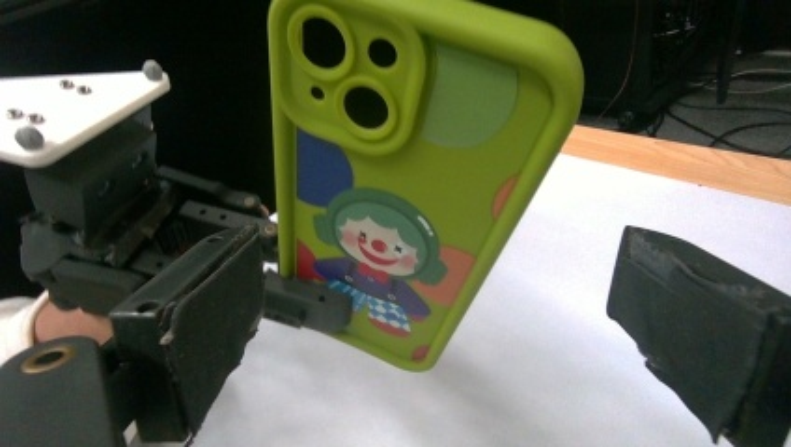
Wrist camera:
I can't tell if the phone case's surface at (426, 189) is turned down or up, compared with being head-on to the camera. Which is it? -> down
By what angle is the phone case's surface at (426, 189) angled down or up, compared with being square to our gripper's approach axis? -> down by 26°
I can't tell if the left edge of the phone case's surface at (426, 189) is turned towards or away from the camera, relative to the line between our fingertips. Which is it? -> away
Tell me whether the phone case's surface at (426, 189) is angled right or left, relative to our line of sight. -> left
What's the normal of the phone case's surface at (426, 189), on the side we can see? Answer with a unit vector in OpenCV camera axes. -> [-0.34, 0.65, -0.68]
